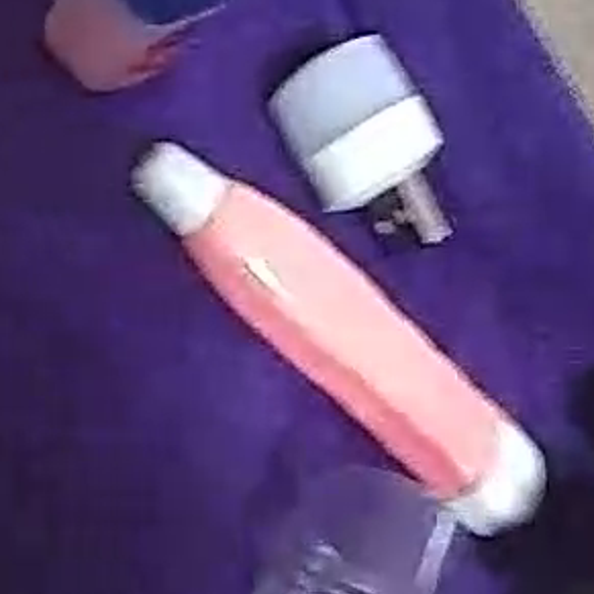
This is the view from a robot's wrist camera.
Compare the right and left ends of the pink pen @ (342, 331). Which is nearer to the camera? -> the left end
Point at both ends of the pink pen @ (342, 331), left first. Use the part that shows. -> (143, 156) and (530, 516)
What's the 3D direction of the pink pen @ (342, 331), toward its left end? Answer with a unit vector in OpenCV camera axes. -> (-0.73, -0.61, -0.31)
